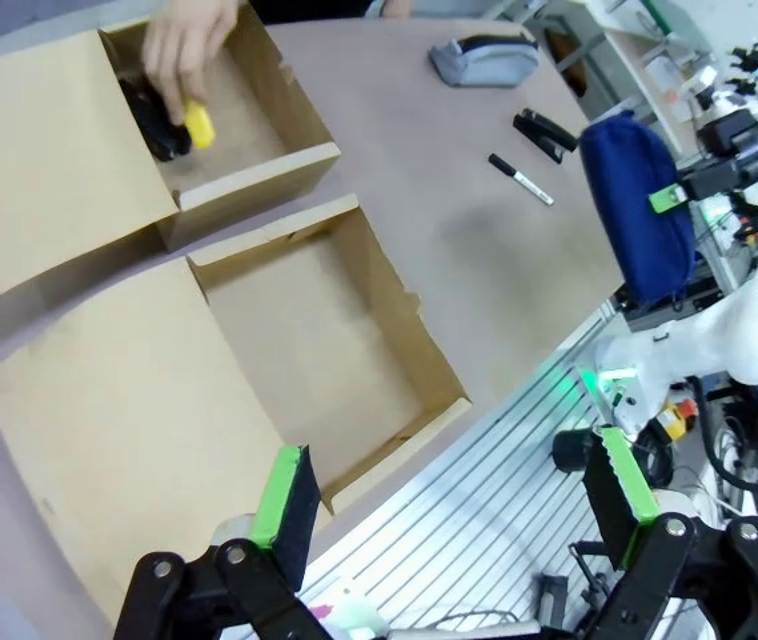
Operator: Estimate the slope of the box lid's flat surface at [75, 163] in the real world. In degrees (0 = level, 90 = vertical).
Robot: 7°
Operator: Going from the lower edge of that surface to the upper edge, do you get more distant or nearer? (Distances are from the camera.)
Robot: more distant
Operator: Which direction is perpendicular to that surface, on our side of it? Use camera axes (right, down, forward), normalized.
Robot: x=0.55, y=-0.33, z=-0.77
